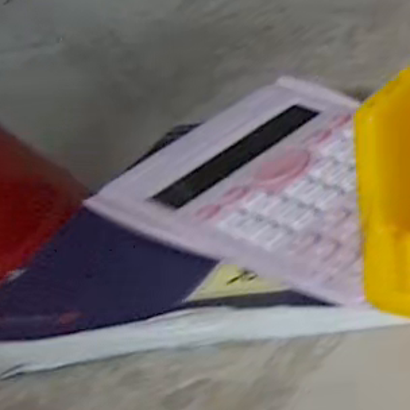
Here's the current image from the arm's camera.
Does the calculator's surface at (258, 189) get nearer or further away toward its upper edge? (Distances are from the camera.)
Further away
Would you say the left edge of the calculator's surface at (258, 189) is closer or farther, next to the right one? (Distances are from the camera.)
Farther
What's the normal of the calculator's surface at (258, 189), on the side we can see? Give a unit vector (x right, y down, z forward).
[-0.54, -0.70, -0.47]
